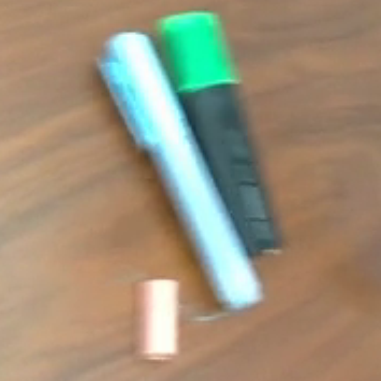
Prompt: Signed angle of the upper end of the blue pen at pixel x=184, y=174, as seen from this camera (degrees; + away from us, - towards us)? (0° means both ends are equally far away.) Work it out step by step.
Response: Ends: upper x=114, y=36; lower x=250, y=306
Axis, lower to upper (right, down, forward): [-0.45, -0.89, 0.08]
Result: 6

